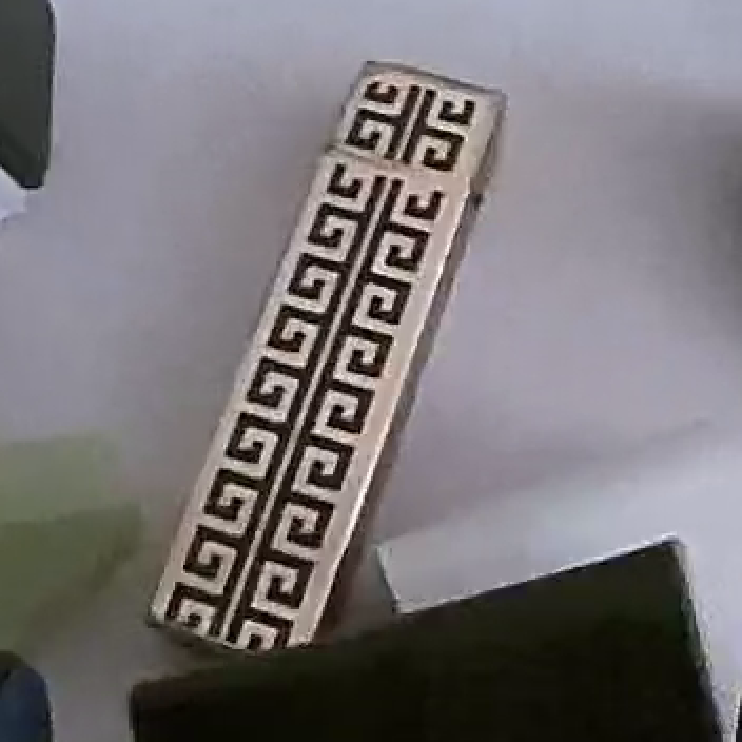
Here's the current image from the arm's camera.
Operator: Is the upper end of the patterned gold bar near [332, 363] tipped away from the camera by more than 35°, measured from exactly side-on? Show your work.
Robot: Ends: upper [436, 69]; lower [230, 657]
Axis, lower to upper (right, down, forward): [0.31, -0.91, 0.29]
Result: nope
